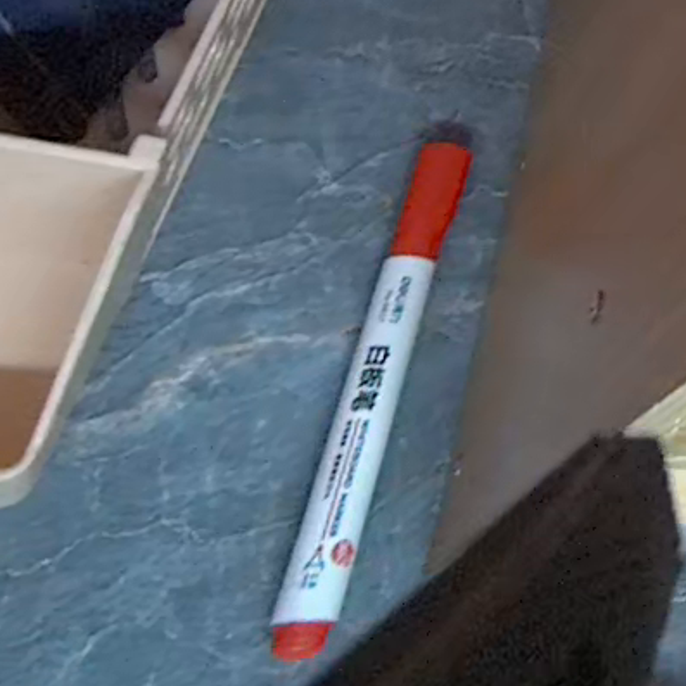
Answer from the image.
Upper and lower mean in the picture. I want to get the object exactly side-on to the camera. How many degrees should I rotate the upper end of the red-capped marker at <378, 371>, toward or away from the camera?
Turn it toward the camera by 14°
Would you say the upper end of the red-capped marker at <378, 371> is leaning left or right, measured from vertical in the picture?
Right
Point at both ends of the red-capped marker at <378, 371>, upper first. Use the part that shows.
<453, 124> and <289, 663>
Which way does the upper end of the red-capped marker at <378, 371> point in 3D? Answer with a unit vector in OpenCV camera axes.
(0.19, -0.95, 0.24)
